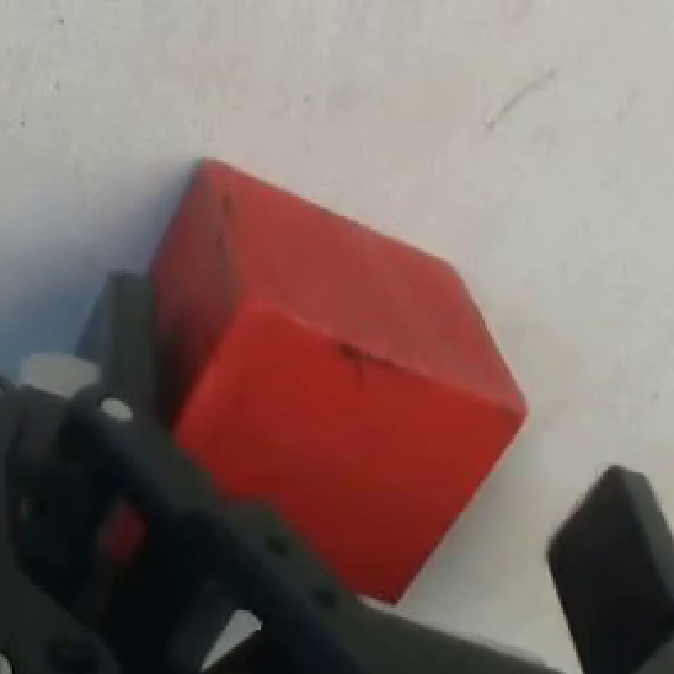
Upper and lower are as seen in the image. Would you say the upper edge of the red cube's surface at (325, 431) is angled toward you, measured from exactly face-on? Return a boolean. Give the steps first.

Normal (right, down, forward): [0.19, 0.45, -0.87]
Result: True

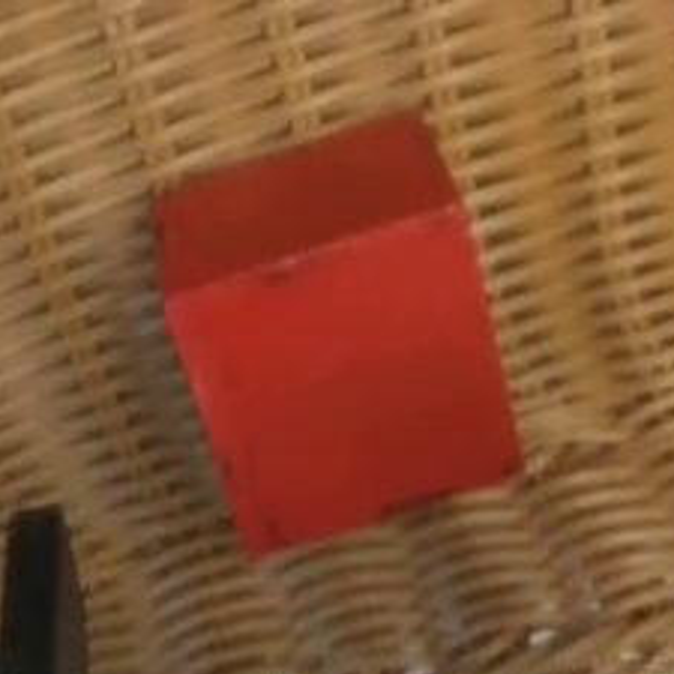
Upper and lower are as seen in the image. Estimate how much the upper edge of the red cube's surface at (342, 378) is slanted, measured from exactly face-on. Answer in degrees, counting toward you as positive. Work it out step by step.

Normal (right, down, forward): [0.03, 0.39, -0.92]
Result: 24

